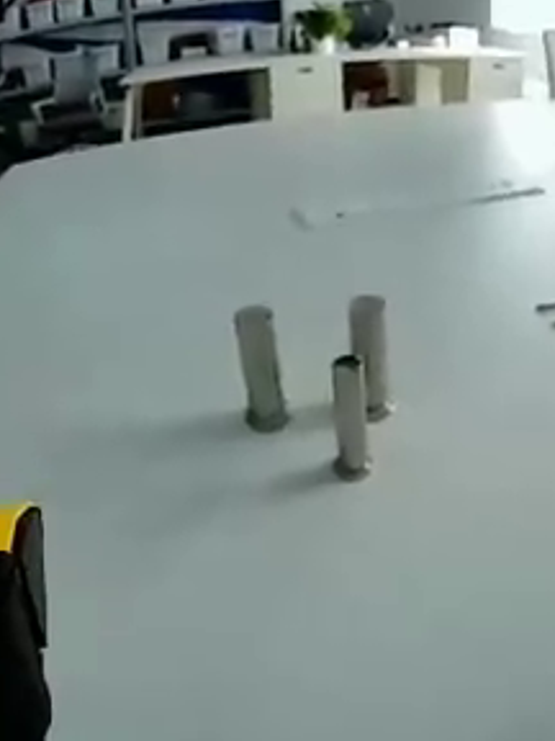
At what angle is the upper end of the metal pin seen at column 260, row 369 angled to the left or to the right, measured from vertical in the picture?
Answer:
to the left by 8°
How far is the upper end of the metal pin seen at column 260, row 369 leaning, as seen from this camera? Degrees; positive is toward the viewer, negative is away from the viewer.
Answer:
35
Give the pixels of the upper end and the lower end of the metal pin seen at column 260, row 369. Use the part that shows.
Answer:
column 252, row 306 and column 269, row 431
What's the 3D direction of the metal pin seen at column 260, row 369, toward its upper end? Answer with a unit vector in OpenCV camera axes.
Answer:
(-0.09, -0.82, -0.57)
